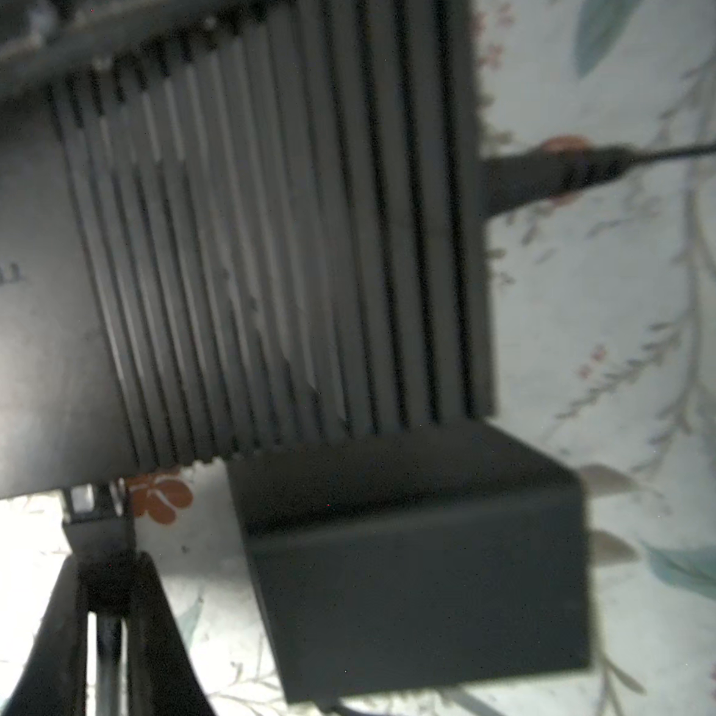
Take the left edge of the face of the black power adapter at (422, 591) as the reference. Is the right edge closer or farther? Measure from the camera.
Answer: Farther.
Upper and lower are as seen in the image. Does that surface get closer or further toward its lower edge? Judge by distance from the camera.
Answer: Further.
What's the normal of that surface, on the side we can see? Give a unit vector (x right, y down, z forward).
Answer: [0.38, 0.24, -0.89]
